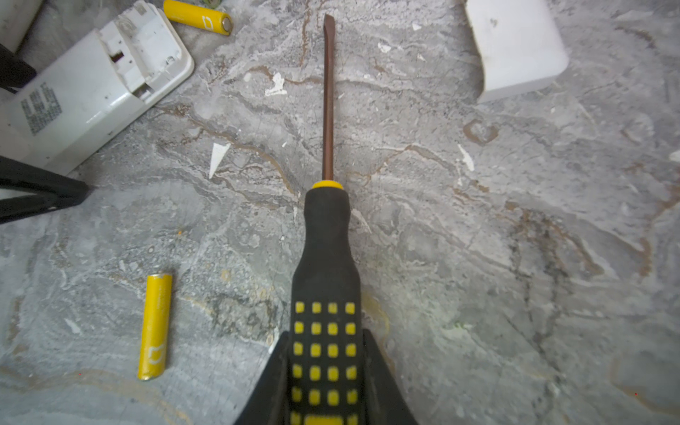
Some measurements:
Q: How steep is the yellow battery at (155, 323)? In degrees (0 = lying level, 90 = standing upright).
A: 2 degrees
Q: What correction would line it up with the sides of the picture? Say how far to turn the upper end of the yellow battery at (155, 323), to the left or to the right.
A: Turn it left by 6 degrees
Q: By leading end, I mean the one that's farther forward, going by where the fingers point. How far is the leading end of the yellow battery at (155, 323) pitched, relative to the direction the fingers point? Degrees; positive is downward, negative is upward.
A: -54
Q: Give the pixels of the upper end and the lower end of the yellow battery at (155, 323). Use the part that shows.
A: (160, 273) and (149, 379)
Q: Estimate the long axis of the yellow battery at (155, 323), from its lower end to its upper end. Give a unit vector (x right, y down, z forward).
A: [-0.01, -0.99, 0.14]
